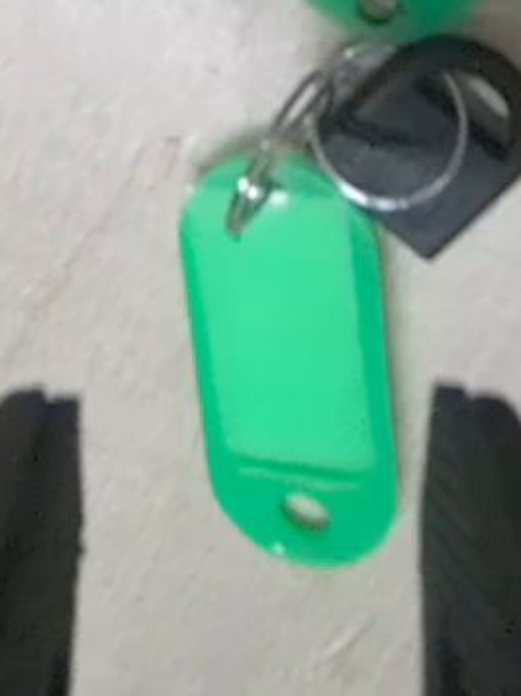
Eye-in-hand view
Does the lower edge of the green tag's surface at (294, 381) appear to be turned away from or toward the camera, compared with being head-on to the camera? Away
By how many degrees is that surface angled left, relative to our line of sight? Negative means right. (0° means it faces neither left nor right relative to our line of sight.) 15
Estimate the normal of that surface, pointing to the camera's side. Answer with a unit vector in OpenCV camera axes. x=-0.22, y=0.63, z=-0.75
